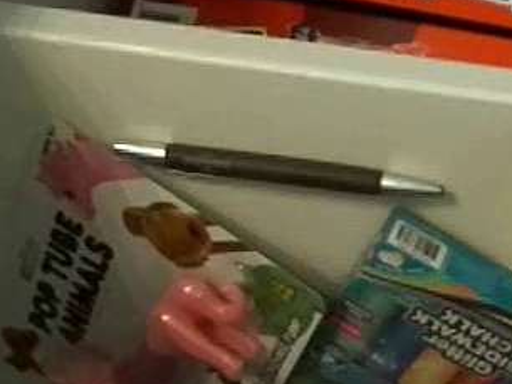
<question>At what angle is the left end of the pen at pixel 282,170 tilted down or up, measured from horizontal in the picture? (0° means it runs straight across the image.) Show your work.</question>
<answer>Ends: left 112,150; right 444,190
Result: 7° up</answer>
